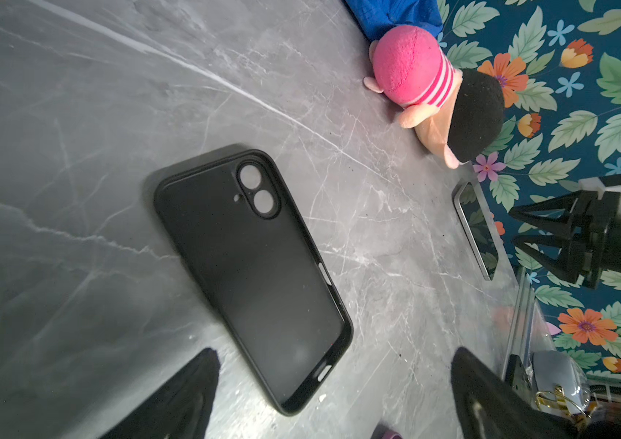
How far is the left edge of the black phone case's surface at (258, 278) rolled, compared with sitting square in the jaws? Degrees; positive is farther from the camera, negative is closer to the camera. -39
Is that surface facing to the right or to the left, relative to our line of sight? Right.
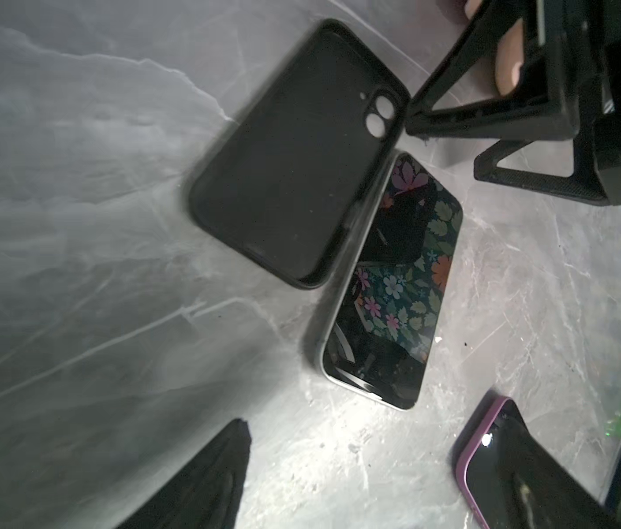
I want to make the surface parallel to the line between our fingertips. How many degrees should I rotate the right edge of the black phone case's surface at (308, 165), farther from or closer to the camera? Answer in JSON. {"turn": "closer", "degrees": 32}
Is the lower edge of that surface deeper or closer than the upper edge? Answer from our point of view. Closer.
